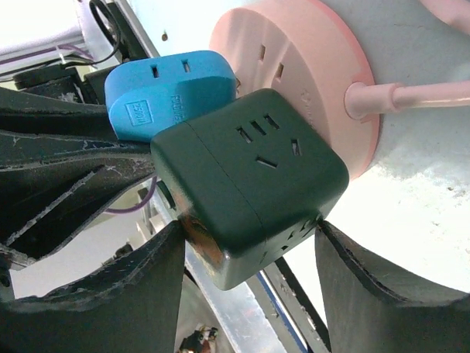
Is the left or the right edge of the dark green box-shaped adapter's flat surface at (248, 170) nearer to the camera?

The left edge

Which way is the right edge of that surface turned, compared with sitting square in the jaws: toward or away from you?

Away from me

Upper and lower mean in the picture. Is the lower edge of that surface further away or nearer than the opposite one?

Nearer

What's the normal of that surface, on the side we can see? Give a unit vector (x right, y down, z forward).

[0.09, -0.50, -0.86]

